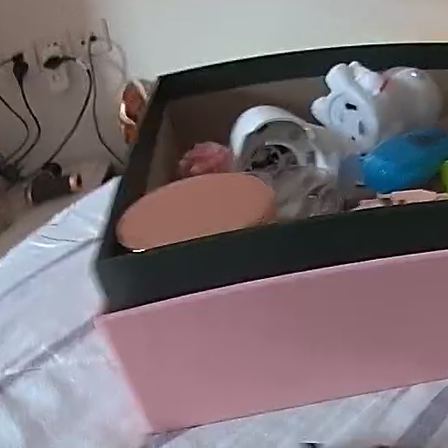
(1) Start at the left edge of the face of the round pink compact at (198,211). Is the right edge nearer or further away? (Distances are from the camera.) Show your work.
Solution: Normal (right, down, forward): (-0.19, -0.85, -0.50)
Result: nearer
